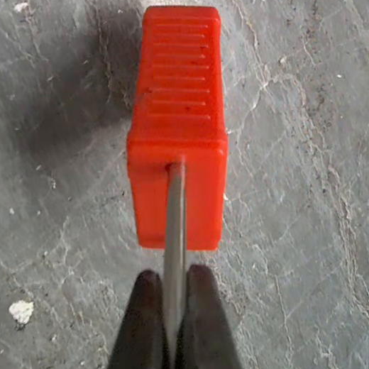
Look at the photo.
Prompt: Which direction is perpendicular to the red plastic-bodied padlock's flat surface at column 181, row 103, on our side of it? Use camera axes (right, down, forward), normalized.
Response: x=0.02, y=-0.59, z=-0.81

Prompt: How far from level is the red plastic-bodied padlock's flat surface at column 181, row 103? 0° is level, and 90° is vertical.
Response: 65 deg.

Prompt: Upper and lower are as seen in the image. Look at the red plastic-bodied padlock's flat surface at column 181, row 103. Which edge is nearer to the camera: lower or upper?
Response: Lower.

